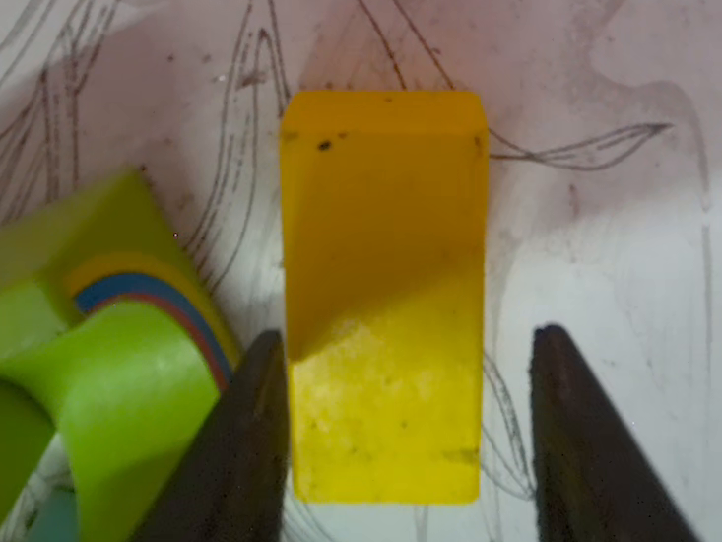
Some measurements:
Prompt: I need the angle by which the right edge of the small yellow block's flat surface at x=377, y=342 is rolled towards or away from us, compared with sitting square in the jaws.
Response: 2 degrees away from us

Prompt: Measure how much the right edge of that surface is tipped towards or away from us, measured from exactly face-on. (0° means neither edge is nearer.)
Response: 1 degree towards us

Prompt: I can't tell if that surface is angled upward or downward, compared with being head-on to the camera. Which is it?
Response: Downward

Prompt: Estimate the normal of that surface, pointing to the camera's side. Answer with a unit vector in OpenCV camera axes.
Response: (-0.04, 0.55, -0.83)

